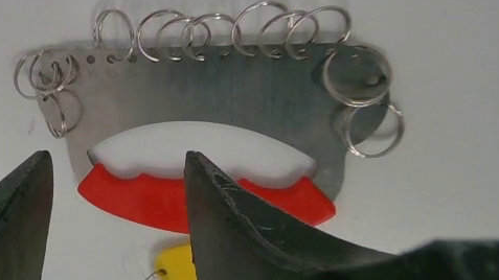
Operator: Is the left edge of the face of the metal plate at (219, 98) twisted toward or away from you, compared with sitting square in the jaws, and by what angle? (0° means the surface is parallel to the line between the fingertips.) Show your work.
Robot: Normal (right, down, forward): x=-0.08, y=0.36, z=-0.93
Line between the fingertips: x=0.96, y=-0.02, z=0.27
Result: away from me by 20°
